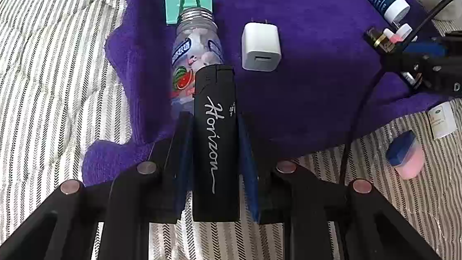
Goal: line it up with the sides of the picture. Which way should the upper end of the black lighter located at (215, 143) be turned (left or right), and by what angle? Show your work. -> Ends: upper (214, 64); lower (216, 221)
Result: Turn it right by 1°
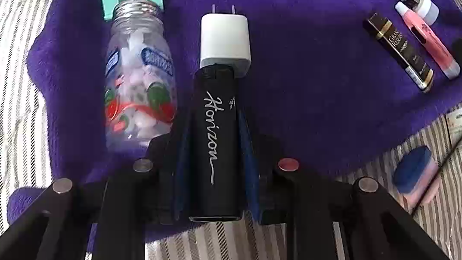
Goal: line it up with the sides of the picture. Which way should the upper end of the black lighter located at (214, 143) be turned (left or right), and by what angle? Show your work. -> Ends: upper (210, 64); lower (219, 221)
Result: Turn it right by 3°
